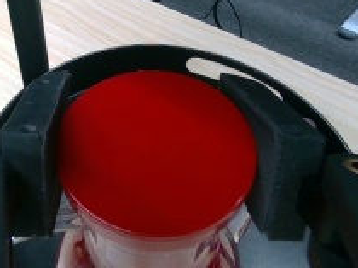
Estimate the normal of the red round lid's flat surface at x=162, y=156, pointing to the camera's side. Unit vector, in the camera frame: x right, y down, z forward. [0.13, -0.60, -0.79]
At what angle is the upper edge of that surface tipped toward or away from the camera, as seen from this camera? 34 degrees away
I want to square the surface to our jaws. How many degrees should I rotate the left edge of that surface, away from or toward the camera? turn it 1 degree toward the camera
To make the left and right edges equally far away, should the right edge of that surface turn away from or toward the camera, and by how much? turn it 7 degrees toward the camera
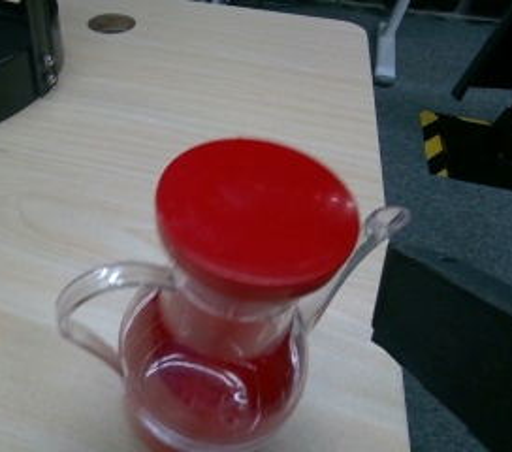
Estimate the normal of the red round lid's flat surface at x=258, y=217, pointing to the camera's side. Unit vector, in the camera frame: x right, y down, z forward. [0.20, -0.63, -0.76]
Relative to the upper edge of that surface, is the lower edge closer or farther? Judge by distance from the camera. closer
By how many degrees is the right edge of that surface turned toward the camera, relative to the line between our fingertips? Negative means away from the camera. 1
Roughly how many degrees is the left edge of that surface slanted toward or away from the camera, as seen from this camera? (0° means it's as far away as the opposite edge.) 15 degrees toward
